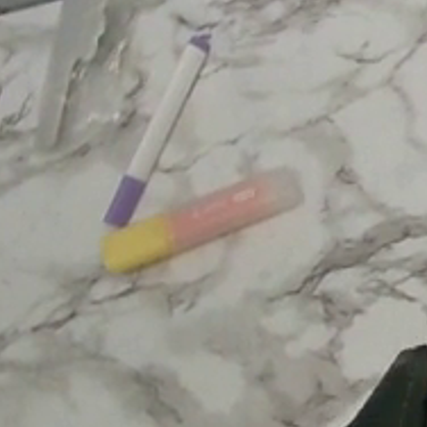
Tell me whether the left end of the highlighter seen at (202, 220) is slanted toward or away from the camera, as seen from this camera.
away

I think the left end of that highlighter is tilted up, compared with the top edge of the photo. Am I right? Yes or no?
no

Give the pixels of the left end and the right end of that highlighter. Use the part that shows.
(102, 262) and (297, 180)

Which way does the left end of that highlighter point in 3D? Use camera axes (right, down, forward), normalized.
x=-0.87, y=0.38, z=0.32

